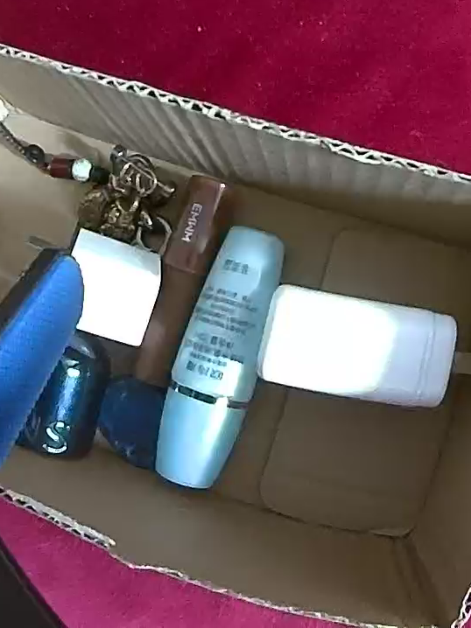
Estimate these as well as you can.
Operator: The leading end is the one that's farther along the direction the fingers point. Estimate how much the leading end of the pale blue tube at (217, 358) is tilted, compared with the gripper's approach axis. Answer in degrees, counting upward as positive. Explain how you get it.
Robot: Ends: upper (257, 230); lower (179, 485)
Axis, lower to upper (right, down, forward): (0.29, -0.96, -0.01)
Fingers: (0.12, -0.61, 0.78)
Result: 51
